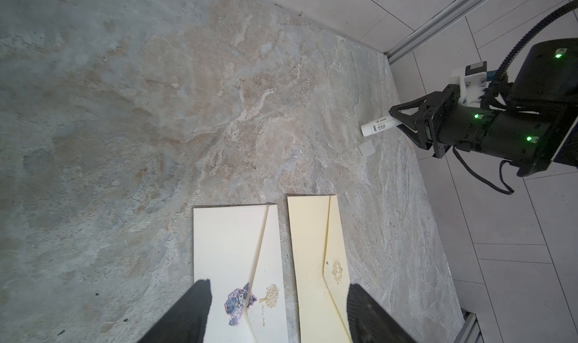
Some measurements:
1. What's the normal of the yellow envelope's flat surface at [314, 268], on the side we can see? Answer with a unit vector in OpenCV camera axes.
[0.58, -0.23, -0.78]
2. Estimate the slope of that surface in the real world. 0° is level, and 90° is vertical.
0°
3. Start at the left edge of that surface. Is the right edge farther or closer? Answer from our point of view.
farther
